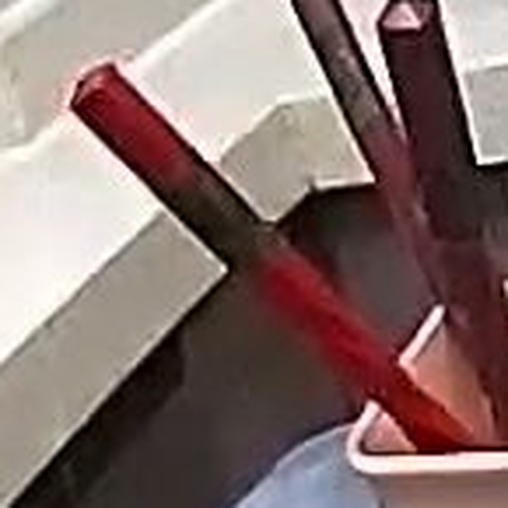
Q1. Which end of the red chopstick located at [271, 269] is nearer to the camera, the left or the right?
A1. left

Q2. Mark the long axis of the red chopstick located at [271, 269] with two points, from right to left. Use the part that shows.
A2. [467, 461] and [81, 76]

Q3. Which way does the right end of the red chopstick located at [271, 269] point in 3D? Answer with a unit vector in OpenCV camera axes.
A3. (0.66, 0.63, 0.40)

